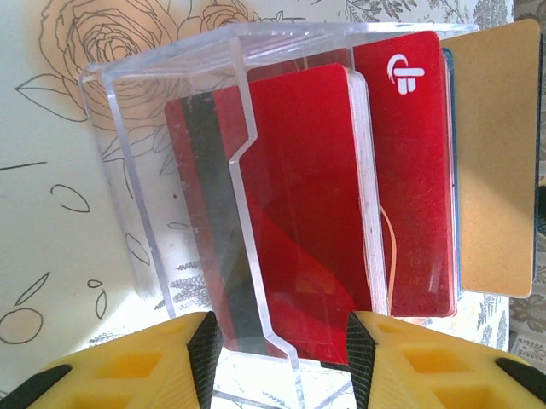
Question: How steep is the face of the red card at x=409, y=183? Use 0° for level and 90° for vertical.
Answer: 59°

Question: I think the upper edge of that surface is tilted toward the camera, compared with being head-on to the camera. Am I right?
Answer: yep

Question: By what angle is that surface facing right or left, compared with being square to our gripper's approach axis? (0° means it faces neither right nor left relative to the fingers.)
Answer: 15° left

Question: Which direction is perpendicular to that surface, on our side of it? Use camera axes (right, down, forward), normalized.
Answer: [-0.27, 0.24, -0.93]

